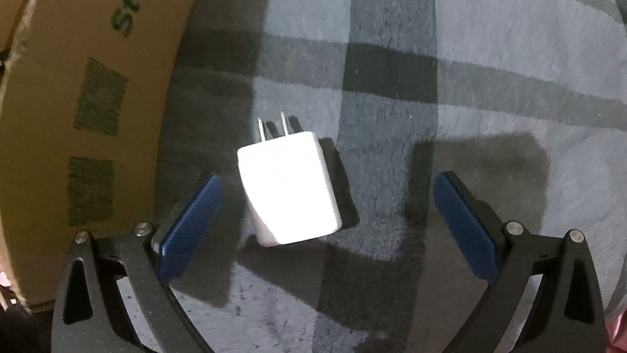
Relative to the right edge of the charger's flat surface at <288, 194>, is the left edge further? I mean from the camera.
Yes
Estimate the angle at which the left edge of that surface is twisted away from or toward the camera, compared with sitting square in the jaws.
3° away
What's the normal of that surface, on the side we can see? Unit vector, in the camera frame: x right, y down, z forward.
[-0.11, 0.03, -0.99]
